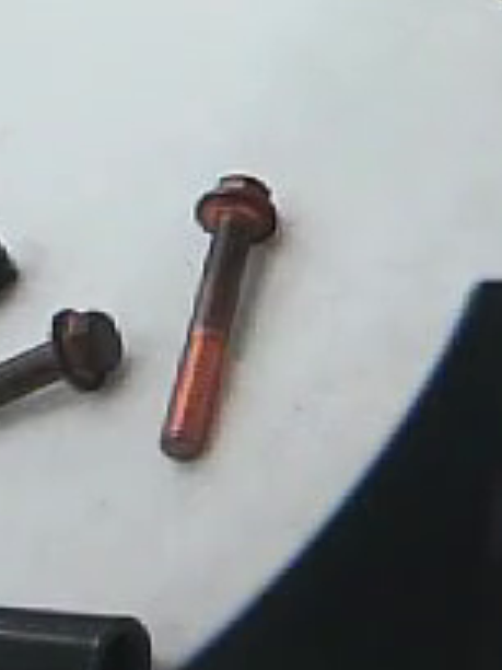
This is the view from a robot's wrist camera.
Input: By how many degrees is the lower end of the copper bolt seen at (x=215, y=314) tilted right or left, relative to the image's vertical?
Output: left by 13 deg
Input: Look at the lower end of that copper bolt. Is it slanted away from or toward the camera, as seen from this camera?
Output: toward the camera
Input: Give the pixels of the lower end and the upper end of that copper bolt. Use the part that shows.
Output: (x=183, y=459) and (x=246, y=176)
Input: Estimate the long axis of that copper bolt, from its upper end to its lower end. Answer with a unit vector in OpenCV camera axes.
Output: x=-0.14, y=0.80, z=-0.59
